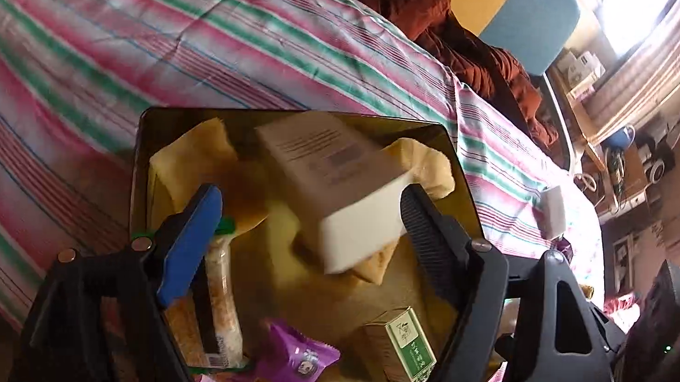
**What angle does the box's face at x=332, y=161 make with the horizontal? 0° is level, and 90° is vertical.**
28 degrees

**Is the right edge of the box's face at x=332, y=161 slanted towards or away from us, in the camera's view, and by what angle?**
away by 4 degrees

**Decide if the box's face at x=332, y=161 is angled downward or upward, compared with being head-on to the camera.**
up

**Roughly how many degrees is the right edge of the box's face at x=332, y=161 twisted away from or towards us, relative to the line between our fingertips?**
towards by 1 degree

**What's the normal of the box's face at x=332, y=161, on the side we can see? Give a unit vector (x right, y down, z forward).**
[0.07, -0.59, -0.80]

